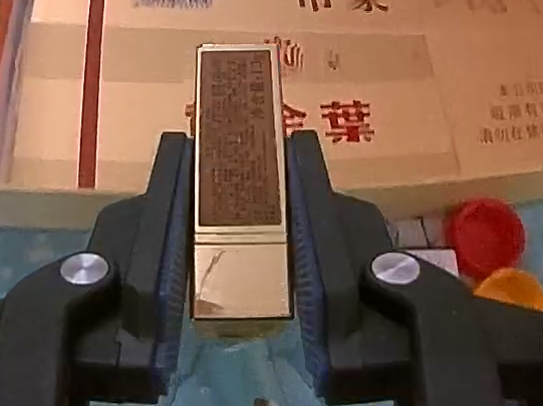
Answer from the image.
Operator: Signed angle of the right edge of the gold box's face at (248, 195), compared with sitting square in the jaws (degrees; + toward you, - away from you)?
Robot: 1
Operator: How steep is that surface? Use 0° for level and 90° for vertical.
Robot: 11 degrees
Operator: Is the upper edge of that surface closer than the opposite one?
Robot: No
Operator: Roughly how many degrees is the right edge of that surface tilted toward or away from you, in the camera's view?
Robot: 0 degrees
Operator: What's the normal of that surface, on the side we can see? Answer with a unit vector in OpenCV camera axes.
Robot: (0.03, -0.33, -0.94)
